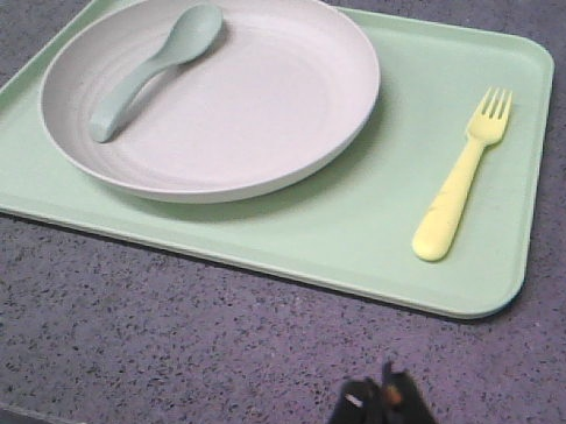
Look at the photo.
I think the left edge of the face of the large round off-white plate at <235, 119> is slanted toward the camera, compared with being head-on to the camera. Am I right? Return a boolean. False
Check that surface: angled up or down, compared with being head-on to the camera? Up
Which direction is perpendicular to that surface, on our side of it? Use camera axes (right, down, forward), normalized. (-0.11, -0.65, -0.76)
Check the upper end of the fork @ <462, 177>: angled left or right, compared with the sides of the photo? Right
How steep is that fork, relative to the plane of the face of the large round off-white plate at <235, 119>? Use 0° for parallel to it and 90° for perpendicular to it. 4°
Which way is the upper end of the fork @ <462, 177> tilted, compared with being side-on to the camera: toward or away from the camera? Away from the camera
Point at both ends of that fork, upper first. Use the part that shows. <503, 88> and <423, 259>
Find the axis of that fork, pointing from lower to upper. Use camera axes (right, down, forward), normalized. (0.47, -0.66, 0.58)
